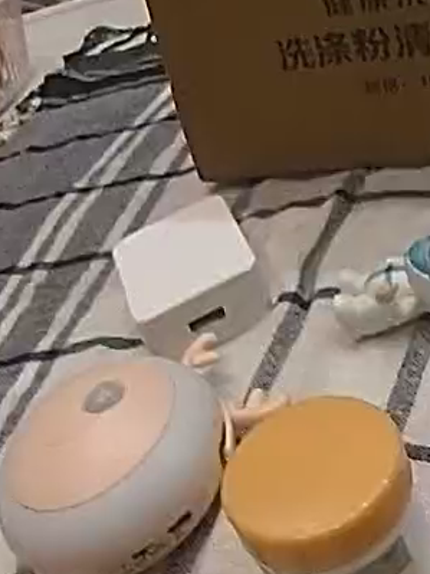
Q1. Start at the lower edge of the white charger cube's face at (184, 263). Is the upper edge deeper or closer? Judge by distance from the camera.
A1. Deeper

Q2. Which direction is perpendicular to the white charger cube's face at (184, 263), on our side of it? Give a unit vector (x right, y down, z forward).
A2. [-0.34, -0.74, -0.58]

